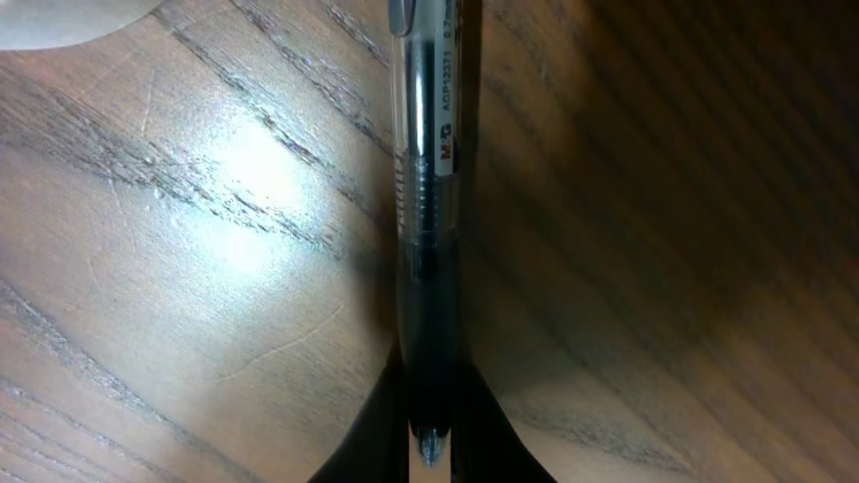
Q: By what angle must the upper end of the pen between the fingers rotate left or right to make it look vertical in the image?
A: turn it right by 1 deg
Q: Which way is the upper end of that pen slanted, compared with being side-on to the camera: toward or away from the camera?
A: toward
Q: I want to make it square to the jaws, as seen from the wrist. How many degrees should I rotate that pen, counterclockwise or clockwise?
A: turn it clockwise by 1 deg
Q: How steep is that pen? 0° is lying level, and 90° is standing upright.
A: 1 deg
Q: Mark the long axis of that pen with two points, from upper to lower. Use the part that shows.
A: (425, 0) and (430, 464)
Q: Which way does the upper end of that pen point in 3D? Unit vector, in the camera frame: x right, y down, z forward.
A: x=-0.01, y=-0.91, z=-0.41
